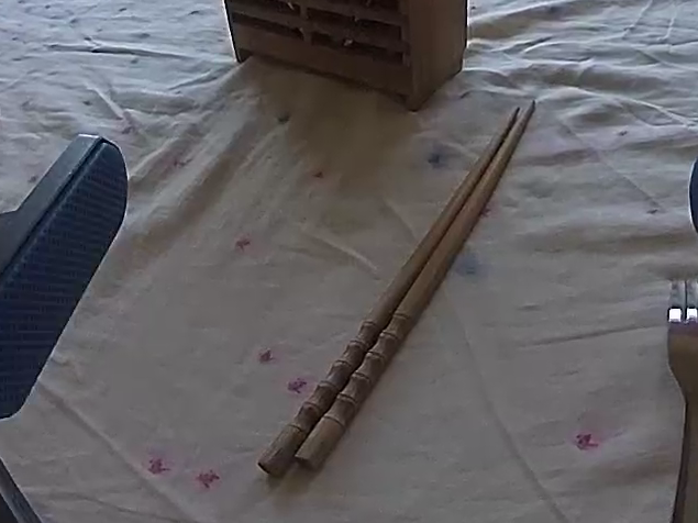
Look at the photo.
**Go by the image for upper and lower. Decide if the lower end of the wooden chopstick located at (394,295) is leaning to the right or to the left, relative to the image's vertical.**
To the left.

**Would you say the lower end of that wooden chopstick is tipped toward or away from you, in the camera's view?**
Toward me.

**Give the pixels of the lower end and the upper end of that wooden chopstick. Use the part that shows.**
(263,471) and (516,108)

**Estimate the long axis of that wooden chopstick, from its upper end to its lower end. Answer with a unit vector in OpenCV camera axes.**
x=-0.49, y=0.63, z=-0.60

